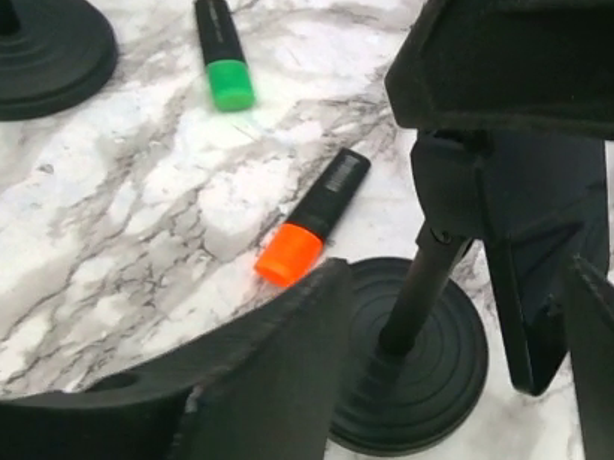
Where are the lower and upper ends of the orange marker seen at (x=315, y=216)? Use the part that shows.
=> (x=270, y=281) and (x=359, y=153)
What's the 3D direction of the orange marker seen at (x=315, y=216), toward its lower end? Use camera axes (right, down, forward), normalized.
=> (-0.48, 0.72, -0.50)
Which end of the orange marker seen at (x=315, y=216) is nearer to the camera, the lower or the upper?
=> Lower.
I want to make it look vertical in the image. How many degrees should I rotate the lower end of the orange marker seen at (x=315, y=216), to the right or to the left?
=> Turn it 35° right.
